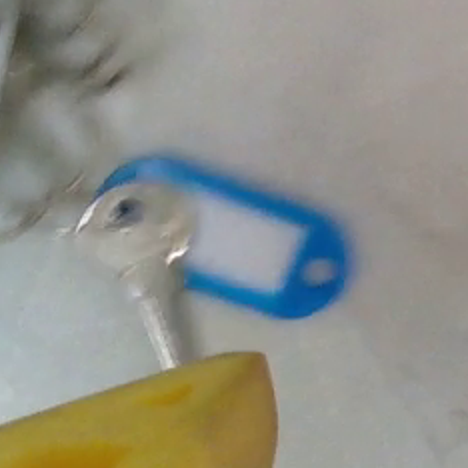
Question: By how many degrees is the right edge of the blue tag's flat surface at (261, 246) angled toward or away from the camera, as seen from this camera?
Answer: 1° toward the camera

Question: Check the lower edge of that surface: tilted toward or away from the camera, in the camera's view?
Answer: away from the camera

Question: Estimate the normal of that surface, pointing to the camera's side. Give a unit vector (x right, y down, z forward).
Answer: x=-0.05, y=0.20, z=-0.98

